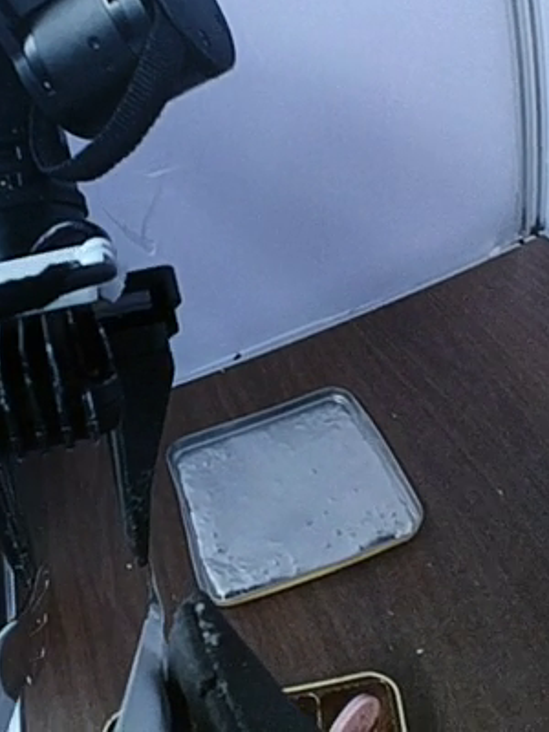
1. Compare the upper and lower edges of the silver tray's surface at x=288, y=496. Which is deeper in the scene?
the upper edge
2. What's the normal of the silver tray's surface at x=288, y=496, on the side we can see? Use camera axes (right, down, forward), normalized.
[-0.13, -0.74, -0.66]
